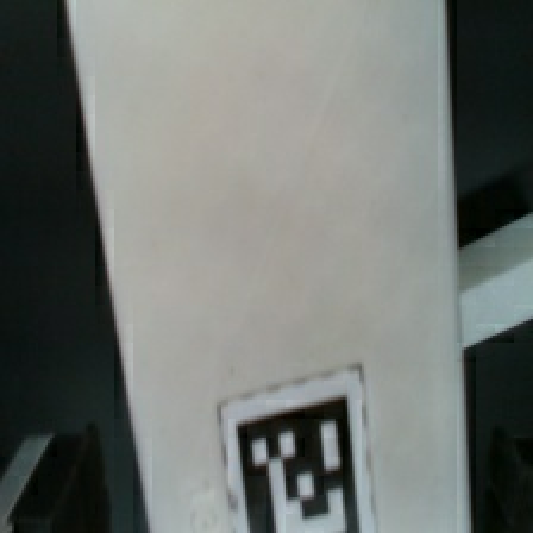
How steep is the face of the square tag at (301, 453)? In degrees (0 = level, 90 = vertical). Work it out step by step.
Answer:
Normal (right, down, forward): x=-0.09, y=0.35, z=-0.93
Up: x=-0.11, y=0.39, z=-0.91
Result: 3°
